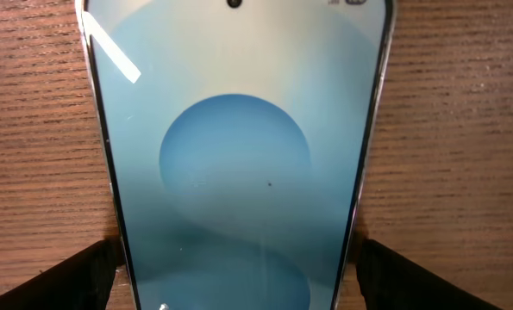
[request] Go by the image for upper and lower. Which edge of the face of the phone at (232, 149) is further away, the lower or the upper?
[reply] Lower.
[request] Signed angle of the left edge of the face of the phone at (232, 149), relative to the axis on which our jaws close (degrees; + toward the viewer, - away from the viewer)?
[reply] 0
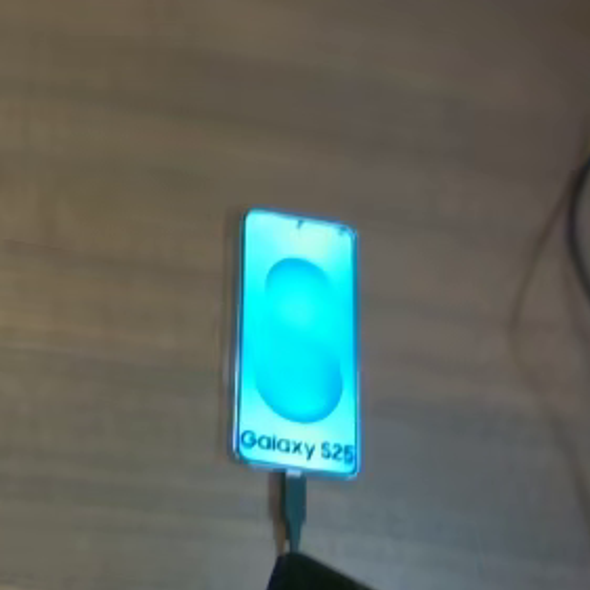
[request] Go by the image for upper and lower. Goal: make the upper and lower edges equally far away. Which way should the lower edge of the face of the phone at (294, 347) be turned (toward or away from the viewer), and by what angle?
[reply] Turn it 17 degrees away from the viewer.
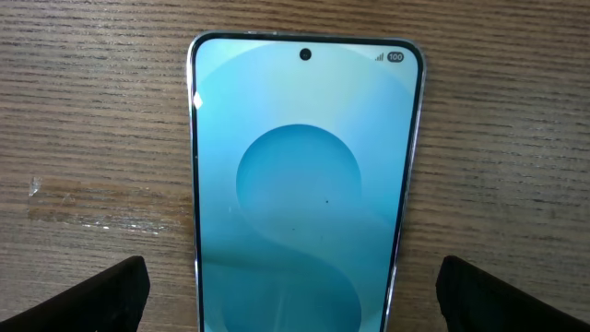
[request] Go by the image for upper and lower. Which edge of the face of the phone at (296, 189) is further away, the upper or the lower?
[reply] Lower.
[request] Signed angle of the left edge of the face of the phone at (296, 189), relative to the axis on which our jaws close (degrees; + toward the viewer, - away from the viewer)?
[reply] -1
